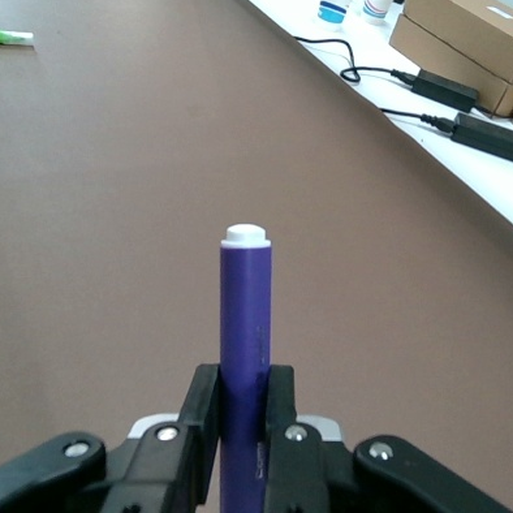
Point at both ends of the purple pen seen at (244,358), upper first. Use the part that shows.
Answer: (246,224) and (241,512)
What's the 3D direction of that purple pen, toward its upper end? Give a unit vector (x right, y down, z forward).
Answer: x=0.02, y=-1.00, z=-0.10
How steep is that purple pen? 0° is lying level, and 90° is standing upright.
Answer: 49 deg.
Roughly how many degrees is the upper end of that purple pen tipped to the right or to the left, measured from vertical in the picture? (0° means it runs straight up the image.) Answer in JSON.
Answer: {"direction": "right", "degrees": 1}
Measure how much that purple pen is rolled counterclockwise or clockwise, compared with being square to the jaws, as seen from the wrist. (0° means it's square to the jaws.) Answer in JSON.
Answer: {"direction": "CW", "degrees": 2}
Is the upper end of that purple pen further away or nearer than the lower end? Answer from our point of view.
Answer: Nearer.
